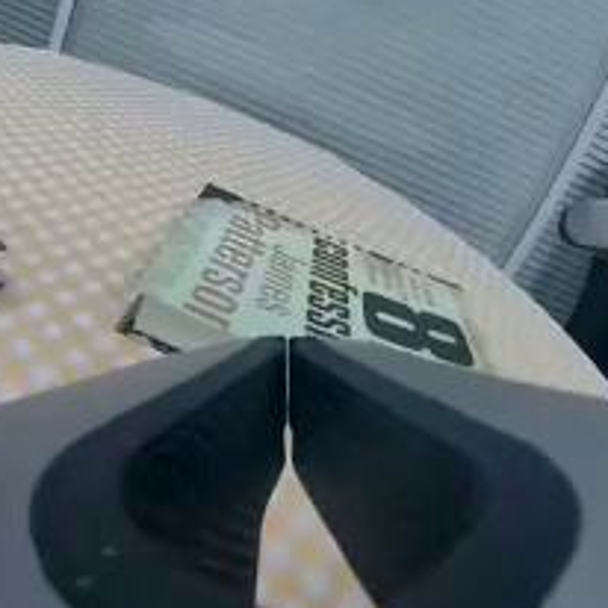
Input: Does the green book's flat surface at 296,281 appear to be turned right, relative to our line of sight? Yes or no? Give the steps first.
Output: Normal (right, down, forward): [0.39, -0.73, -0.56]
Result: Yes.
